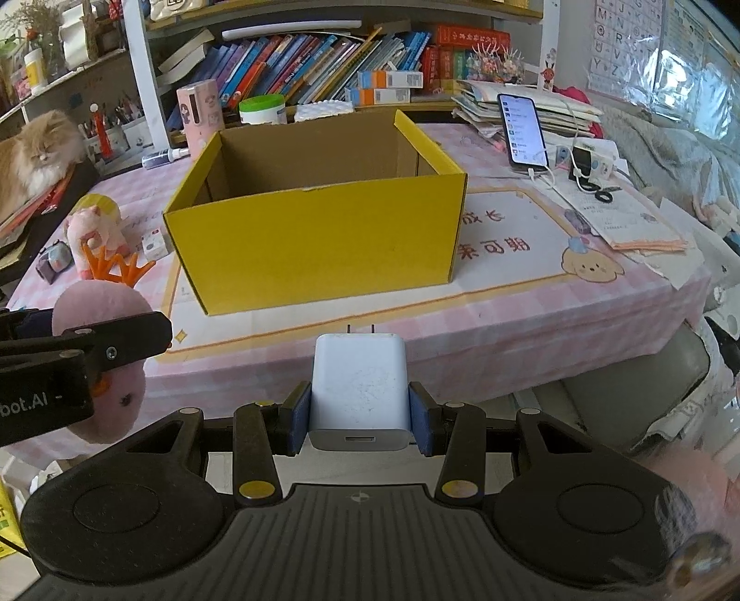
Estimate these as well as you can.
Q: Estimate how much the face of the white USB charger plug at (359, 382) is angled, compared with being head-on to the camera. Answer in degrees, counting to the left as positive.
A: 0
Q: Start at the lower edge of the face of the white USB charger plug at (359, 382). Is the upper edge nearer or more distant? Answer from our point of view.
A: More distant.
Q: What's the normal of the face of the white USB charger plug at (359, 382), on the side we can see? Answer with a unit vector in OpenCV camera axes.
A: x=0.02, y=-0.69, z=-0.73
